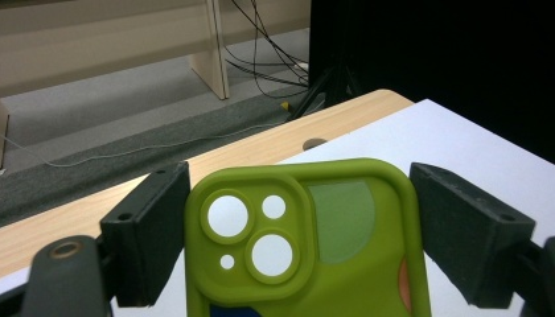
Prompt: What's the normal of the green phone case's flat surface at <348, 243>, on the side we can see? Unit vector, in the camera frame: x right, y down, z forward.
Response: x=0.01, y=-0.08, z=-1.00

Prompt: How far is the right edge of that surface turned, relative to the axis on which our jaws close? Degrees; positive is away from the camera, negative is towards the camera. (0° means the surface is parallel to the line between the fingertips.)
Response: 0

